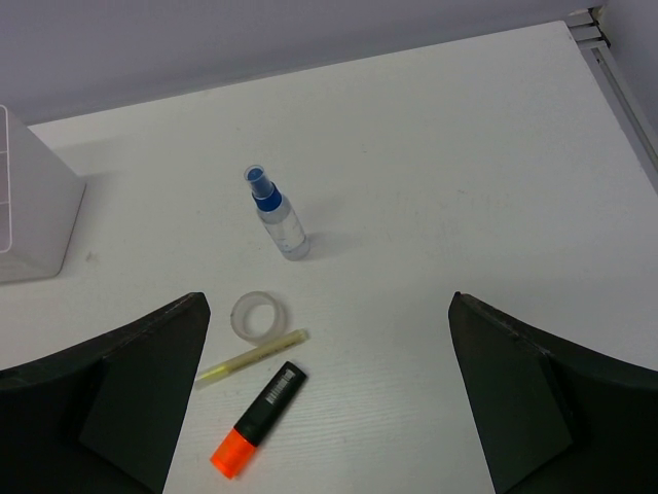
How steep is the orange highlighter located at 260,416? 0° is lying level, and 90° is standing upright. 2°
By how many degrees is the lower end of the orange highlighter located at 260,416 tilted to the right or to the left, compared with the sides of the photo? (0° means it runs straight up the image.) left by 36°
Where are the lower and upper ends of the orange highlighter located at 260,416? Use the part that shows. 220,471 and 296,367
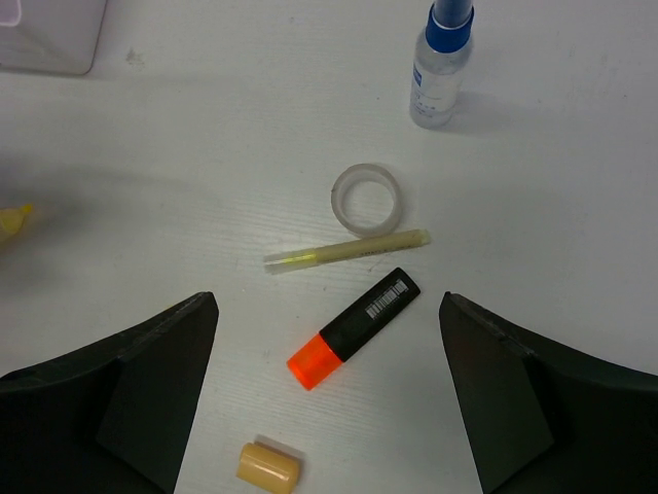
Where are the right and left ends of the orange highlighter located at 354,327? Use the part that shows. 410,278 and 297,378
